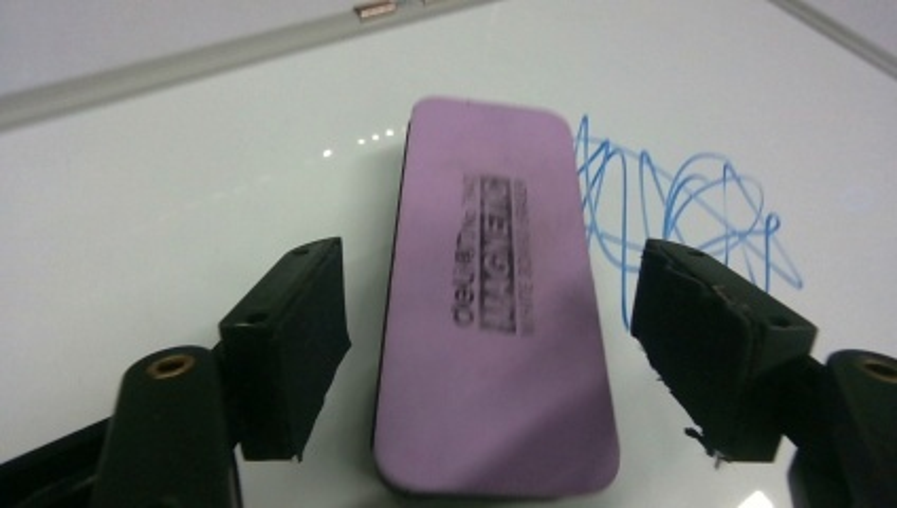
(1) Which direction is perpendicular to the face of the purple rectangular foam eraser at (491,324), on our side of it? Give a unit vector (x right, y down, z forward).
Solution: x=0.09, y=-0.49, z=-0.87
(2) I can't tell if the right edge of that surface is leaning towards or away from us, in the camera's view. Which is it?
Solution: away
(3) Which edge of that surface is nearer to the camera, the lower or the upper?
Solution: lower
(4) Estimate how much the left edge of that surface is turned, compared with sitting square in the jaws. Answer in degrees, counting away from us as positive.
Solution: -5
